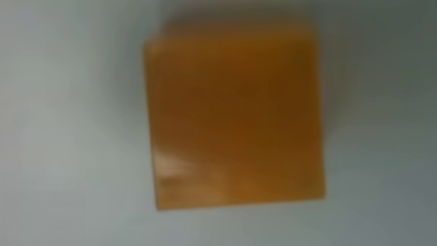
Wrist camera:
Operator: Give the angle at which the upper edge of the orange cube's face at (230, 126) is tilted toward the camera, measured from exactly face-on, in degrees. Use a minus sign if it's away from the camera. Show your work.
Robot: Normal (right, down, forward): [-0.02, 0.19, -0.98]
Result: 11
